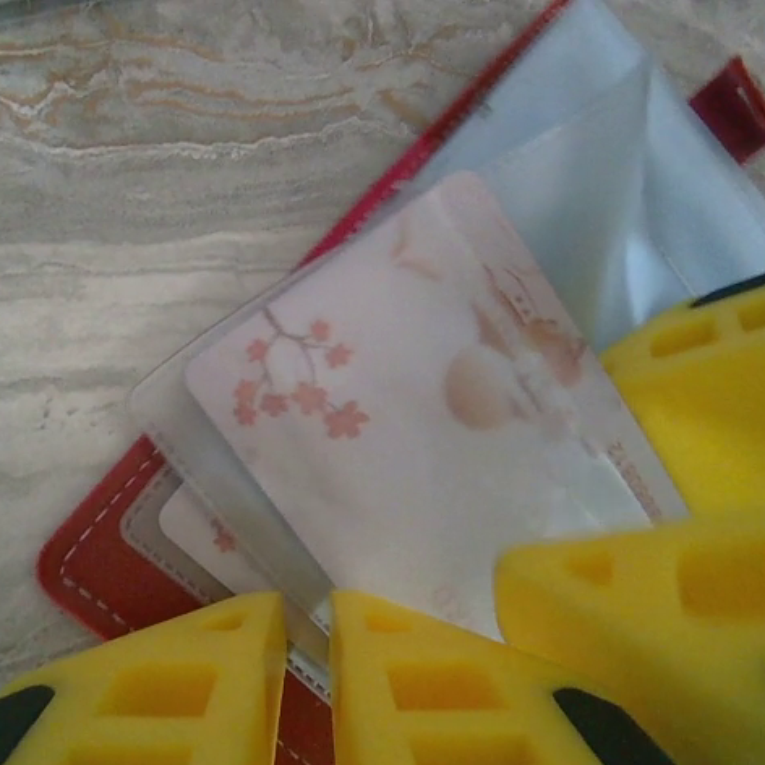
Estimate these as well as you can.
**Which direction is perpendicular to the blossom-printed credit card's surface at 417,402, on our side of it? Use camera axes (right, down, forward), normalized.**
(0.34, -0.01, -0.94)

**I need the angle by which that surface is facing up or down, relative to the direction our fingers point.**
25 deg up.

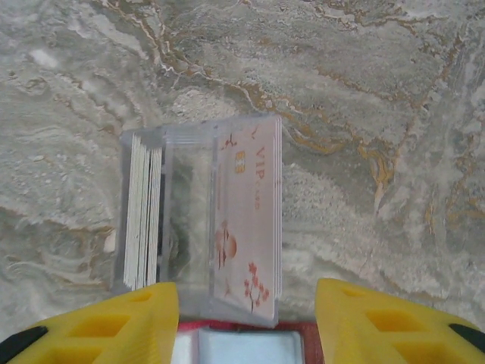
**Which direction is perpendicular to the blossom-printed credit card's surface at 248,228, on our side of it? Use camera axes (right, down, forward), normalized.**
(-0.79, -0.08, -0.61)

